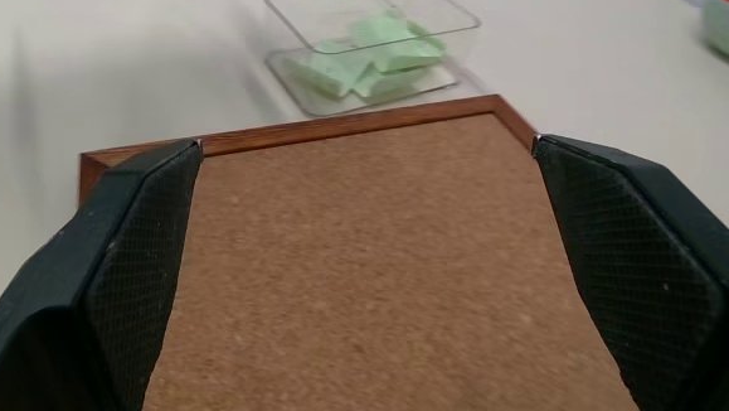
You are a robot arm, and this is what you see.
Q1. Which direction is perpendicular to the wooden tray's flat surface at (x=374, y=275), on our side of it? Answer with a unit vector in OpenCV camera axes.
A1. [0.16, -0.67, -0.73]

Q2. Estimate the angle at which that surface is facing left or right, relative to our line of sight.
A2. right by 13 degrees

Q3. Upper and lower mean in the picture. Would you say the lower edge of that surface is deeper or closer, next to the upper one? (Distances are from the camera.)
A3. closer

